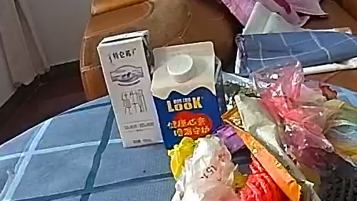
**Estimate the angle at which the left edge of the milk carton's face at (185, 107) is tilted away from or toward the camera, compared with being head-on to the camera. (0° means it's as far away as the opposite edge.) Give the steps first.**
Normal (right, down, forward): (-0.15, 0.41, -0.90)
Result: 9° away from the camera

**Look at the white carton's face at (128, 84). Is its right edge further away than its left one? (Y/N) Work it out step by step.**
Normal (right, down, forward): (-0.13, 0.39, -0.91)
Result: N

